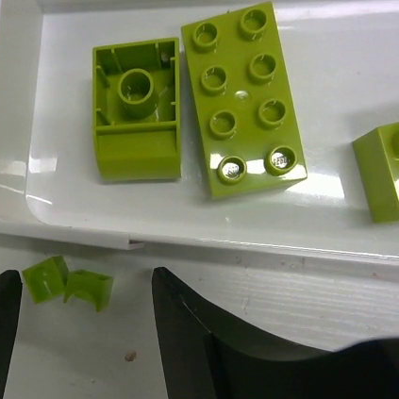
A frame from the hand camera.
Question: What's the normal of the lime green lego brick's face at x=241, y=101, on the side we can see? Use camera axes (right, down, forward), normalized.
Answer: x=0.02, y=-0.09, z=-1.00

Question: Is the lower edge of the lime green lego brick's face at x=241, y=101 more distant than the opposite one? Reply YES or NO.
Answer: NO

